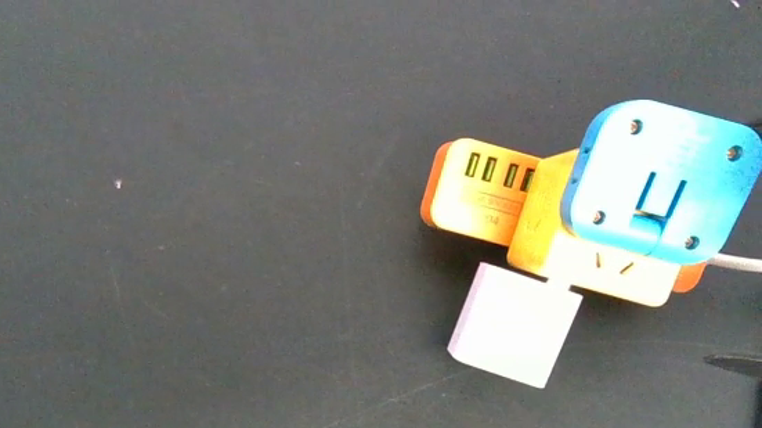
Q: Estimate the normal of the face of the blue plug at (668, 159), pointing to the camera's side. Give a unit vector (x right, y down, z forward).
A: x=0.04, y=0.10, z=-0.99
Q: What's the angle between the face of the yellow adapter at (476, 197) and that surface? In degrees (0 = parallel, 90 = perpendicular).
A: 7°
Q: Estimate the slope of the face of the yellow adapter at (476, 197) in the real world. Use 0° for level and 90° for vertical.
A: 35°
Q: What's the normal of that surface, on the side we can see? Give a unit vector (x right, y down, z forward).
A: x=0.02, y=-0.02, z=-1.00
